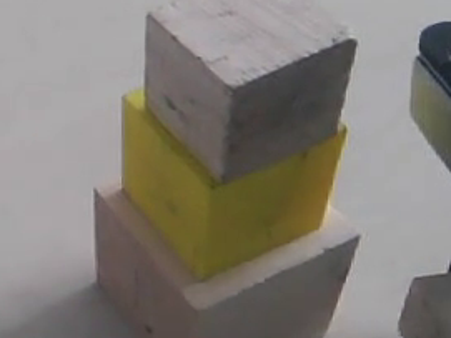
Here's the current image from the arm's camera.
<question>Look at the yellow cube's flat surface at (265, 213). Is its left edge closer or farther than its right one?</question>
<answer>closer</answer>
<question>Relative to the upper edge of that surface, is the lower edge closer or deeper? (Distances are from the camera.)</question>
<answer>deeper</answer>
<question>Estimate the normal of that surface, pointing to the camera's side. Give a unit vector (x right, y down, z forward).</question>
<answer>x=0.57, y=0.64, z=-0.52</answer>
